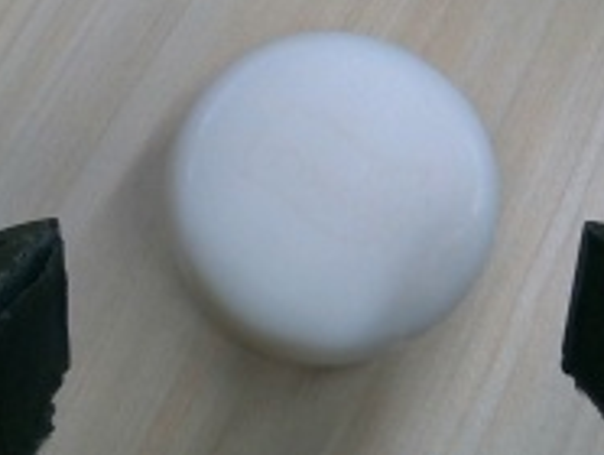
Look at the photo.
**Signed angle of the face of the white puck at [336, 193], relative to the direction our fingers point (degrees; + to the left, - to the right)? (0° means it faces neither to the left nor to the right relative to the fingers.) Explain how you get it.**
Normal (right, down, forward): [0.09, -0.18, -0.98]
Fingers: [-0.06, -0.31, 0.95]
Result: -2

